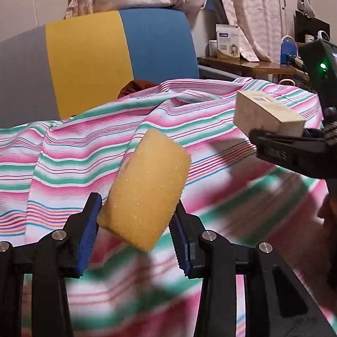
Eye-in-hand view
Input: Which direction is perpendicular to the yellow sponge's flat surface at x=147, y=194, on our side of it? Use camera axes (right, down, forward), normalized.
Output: x=0.31, y=-0.44, z=-0.84
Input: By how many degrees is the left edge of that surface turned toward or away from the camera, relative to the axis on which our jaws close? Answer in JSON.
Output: {"direction": "toward", "degrees": 8}
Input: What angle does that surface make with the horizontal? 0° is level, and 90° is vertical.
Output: 30°
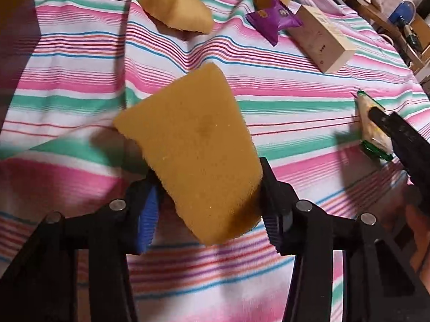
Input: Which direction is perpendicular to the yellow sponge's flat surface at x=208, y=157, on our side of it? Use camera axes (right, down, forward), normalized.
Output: x=0.14, y=0.17, z=-0.98
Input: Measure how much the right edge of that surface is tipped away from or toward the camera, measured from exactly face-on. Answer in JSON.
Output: {"direction": "away", "degrees": 6}
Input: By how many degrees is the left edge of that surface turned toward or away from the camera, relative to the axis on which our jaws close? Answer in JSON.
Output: {"direction": "toward", "degrees": 6}
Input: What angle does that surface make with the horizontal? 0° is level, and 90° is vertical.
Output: 34°
